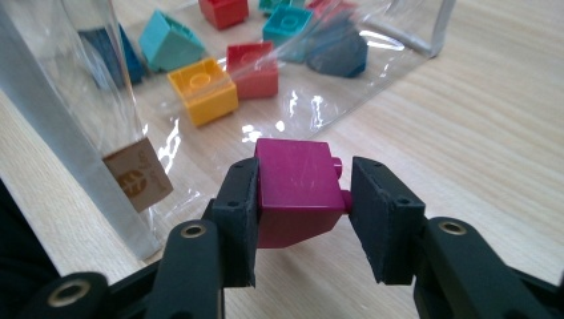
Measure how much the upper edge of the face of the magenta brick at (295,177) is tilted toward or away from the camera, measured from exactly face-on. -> 37° away
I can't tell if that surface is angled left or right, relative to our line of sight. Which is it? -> right
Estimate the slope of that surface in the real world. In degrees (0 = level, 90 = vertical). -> 11°
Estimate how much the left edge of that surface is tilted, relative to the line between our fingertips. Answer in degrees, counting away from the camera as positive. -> -9
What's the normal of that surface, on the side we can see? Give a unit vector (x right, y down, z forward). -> (0.17, -0.63, -0.76)
